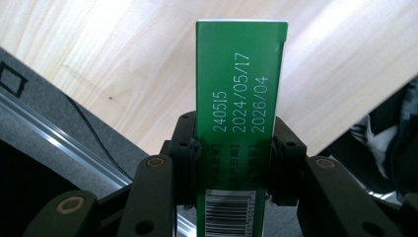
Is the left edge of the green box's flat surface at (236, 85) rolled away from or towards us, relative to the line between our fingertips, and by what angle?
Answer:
1° away
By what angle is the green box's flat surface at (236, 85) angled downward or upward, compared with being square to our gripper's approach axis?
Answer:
1° down
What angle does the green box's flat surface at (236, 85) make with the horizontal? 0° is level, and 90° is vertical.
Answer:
4°
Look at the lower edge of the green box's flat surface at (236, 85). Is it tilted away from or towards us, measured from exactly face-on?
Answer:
away
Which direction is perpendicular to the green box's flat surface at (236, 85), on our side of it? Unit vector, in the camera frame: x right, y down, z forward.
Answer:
(-0.02, 0.32, -0.95)
